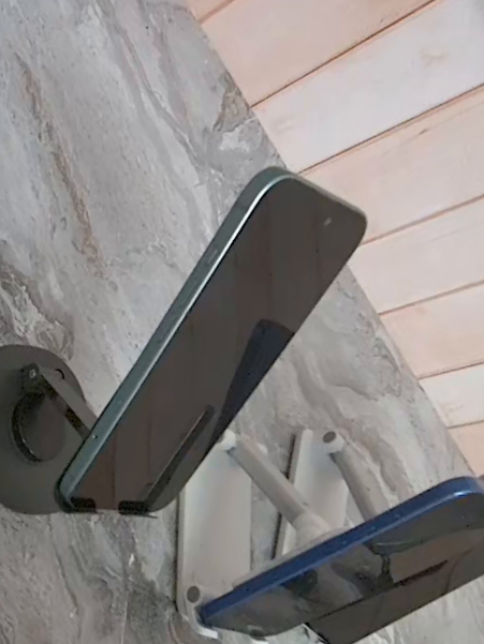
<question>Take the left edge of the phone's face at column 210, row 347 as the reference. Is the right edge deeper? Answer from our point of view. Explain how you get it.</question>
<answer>Normal (right, down, forward): [0.64, 0.55, -0.54]
Result: Yes.</answer>
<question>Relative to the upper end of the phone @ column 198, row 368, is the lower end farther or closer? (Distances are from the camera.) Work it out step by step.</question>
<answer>Ends: lower column 90, row 525; upper column 321, row 188
Axis, upper to lower (right, down, forward): [-0.55, 0.82, 0.17]
Result: Farther.</answer>
